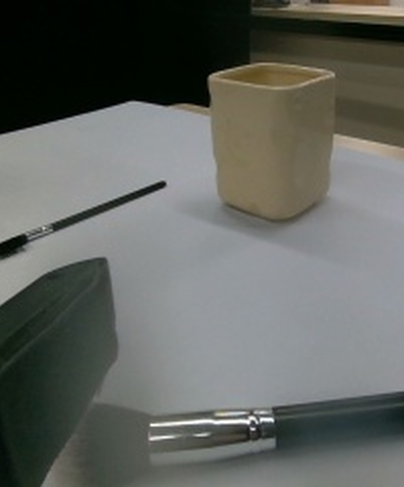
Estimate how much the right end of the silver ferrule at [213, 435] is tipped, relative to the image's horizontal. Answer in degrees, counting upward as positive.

7

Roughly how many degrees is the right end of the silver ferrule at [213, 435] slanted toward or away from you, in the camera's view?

6° toward

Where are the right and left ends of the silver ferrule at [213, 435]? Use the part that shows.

[274, 428] and [148, 443]

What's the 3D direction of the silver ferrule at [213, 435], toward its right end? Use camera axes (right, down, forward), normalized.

x=0.99, y=-0.08, z=-0.10

